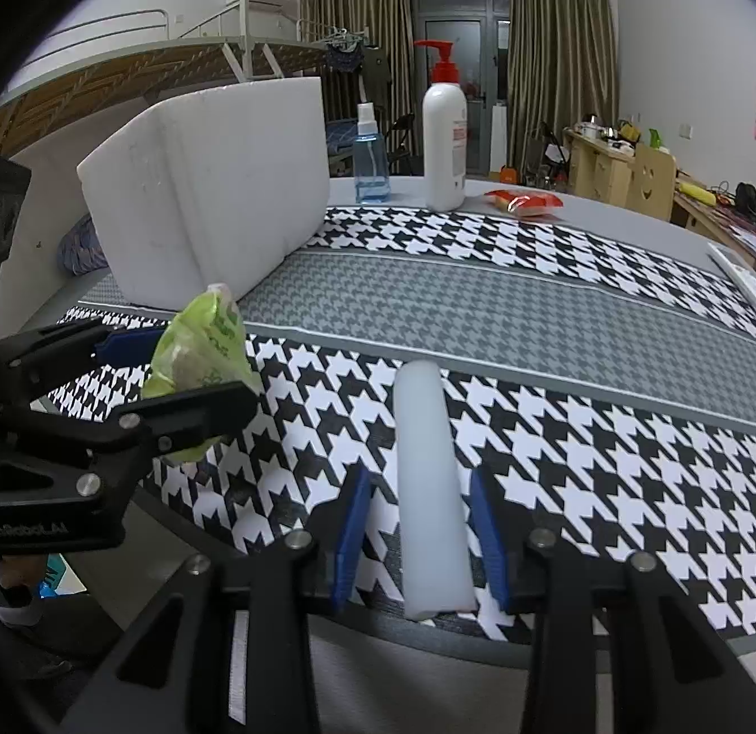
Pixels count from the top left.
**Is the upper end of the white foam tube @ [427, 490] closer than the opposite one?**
No.

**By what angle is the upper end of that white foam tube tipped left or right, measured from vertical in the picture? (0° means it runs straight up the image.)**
6° left.

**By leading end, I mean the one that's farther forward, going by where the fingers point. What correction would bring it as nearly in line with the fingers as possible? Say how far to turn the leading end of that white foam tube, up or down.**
Turn it 32° down.

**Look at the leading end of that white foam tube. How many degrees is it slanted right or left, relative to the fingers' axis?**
5° left.

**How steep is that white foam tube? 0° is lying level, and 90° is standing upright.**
0°.

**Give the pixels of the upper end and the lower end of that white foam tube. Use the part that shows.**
[415, 361] and [440, 617]

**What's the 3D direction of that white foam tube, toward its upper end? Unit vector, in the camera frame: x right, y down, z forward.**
x=0.01, y=-0.69, z=0.73

